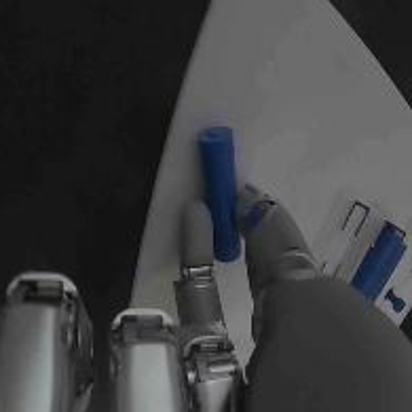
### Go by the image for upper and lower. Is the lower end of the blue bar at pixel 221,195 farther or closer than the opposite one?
farther

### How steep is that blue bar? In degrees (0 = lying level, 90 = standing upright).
4 degrees

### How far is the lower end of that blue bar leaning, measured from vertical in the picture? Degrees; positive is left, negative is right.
-6

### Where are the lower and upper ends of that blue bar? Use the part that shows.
229,261 and 214,127

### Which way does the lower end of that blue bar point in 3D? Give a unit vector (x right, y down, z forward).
(0.16, 0.82, 0.56)

